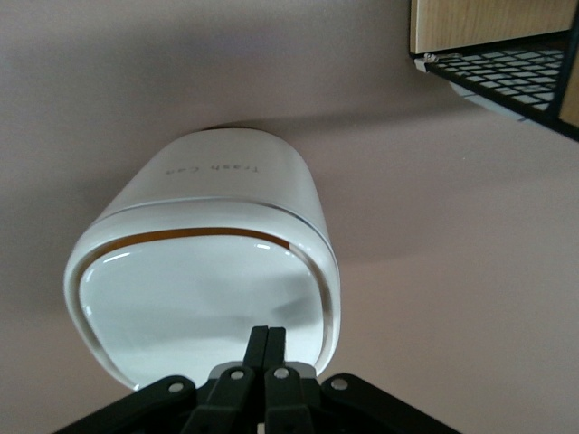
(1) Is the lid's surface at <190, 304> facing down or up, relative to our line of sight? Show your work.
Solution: Normal (right, down, forward): x=0.04, y=0.53, z=-0.85
Result: Down.
